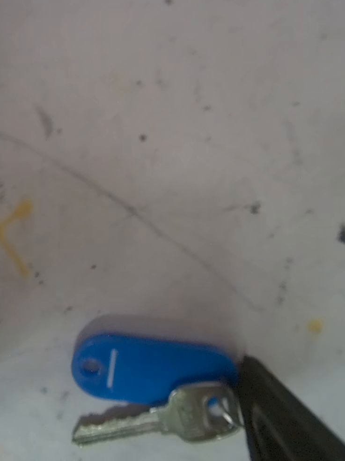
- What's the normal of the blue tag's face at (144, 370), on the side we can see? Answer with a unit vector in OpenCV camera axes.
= x=0.18, y=0.30, z=-0.94
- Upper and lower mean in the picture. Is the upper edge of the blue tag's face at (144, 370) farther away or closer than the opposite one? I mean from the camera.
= closer
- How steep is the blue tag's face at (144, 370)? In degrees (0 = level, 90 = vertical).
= 1 degree
